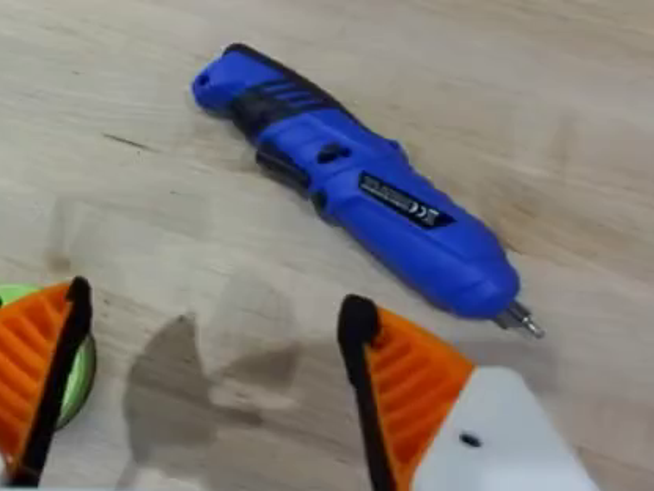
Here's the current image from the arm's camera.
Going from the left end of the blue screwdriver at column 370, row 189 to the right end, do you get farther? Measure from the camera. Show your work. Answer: Ends: right column 542, row 336; left column 212, row 55
Axis, left to right (right, down, forward): (0.73, 0.67, -0.11)
Result: no
